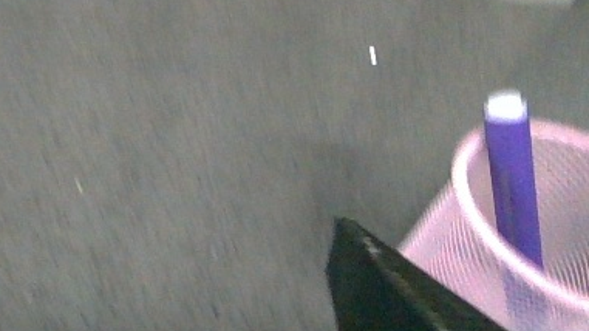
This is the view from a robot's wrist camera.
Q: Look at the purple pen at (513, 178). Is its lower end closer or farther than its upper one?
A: farther
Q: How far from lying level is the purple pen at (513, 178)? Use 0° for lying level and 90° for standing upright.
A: 58 deg
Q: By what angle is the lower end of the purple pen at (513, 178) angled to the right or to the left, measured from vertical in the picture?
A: right by 6 deg
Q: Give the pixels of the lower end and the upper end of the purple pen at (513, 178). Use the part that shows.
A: (523, 267) and (504, 91)
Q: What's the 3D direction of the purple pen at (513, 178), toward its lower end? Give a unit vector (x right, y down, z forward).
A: x=0.15, y=0.93, z=0.33
